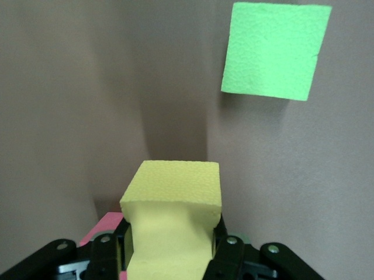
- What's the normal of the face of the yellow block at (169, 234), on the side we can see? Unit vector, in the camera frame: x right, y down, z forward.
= (-0.04, 0.30, -0.95)
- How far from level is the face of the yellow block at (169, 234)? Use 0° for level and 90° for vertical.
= 11°
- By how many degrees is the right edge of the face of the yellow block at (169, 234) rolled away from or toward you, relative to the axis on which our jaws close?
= 2° toward
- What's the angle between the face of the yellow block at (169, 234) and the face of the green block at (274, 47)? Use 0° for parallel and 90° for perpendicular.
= 11°
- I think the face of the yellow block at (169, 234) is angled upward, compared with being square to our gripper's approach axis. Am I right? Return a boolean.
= false
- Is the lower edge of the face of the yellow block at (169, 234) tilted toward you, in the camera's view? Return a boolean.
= false
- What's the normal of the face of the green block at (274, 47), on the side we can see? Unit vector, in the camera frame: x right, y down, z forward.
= (-0.23, 0.28, -0.93)
